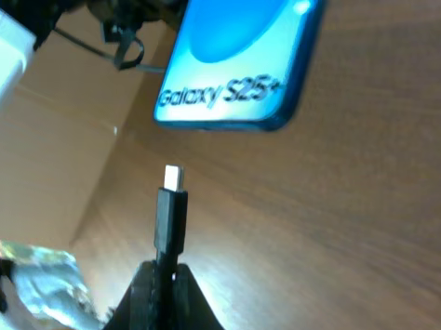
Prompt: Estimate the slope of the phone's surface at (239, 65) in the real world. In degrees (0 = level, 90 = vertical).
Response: 5°

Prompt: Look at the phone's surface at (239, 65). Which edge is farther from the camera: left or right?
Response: the left edge

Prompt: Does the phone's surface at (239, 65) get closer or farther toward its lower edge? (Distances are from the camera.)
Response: closer

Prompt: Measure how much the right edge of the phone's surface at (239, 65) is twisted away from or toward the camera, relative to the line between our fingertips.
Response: 46° toward the camera

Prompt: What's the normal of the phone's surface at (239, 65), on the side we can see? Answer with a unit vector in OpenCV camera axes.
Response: [-0.60, -0.29, -0.74]

